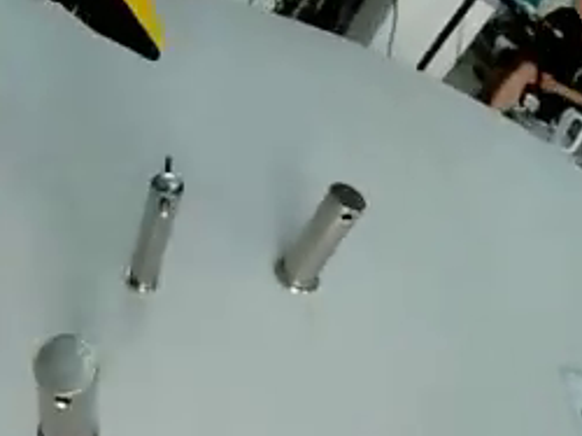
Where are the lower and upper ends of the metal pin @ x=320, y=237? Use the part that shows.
x=287, y=287 and x=353, y=188

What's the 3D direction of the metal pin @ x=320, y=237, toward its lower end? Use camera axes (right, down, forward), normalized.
[-0.39, 0.69, 0.61]

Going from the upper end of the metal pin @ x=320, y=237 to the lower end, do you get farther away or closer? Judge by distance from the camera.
farther away

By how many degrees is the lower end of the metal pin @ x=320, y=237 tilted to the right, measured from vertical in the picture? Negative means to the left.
-34

